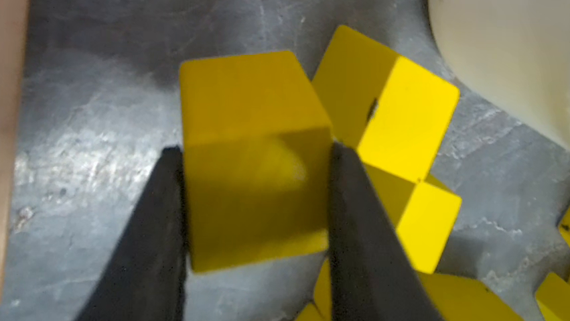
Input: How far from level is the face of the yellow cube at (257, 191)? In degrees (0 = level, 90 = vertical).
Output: 12 degrees
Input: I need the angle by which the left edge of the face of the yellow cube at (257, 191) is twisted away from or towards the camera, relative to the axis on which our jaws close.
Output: Towards the camera by 12 degrees
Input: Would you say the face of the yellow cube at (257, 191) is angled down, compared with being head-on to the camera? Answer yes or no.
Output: Yes
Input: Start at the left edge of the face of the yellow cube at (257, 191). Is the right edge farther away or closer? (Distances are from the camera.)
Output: Farther away
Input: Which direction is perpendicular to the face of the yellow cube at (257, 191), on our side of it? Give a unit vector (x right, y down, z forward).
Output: (0.28, 0.51, -0.81)
